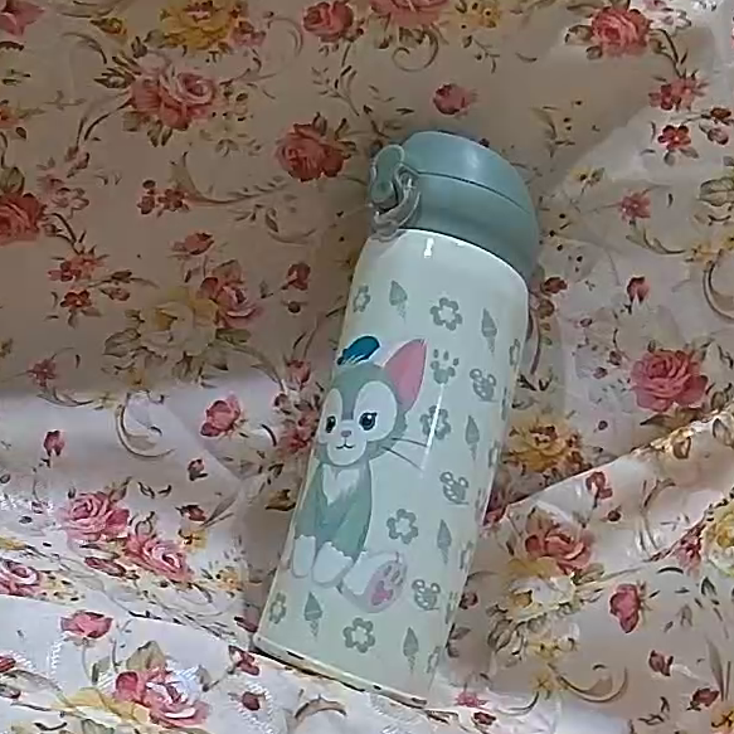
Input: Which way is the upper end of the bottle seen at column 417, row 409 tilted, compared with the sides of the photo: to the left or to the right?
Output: To the right.
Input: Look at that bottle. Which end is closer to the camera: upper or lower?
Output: The lower end.
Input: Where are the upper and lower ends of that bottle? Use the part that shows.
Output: column 462, row 135 and column 343, row 680
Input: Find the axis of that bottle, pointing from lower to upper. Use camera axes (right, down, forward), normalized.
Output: [0.25, -0.94, 0.22]
